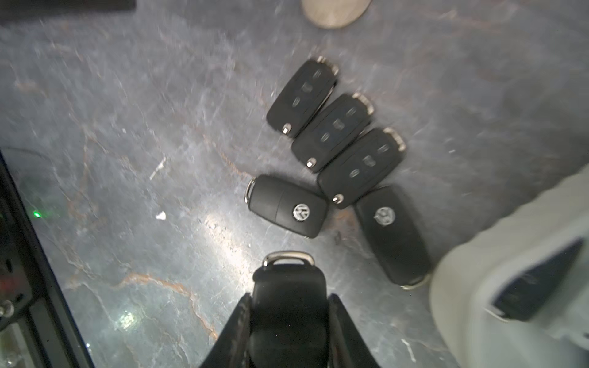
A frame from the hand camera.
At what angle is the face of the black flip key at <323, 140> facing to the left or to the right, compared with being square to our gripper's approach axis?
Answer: 11 degrees to the left
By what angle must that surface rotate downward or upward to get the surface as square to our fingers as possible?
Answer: turn it 31 degrees downward
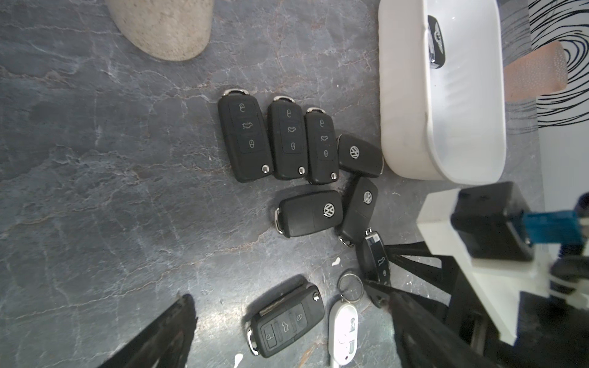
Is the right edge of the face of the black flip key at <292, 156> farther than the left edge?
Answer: yes
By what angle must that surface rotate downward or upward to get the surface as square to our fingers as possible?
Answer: turn it 28 degrees downward
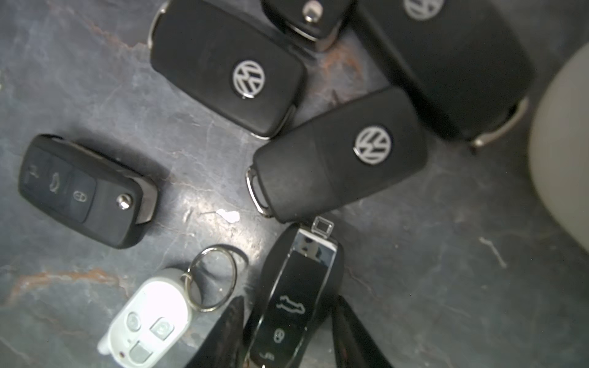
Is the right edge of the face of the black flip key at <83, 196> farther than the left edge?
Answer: no
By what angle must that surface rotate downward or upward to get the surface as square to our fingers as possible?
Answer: turn it 24 degrees downward
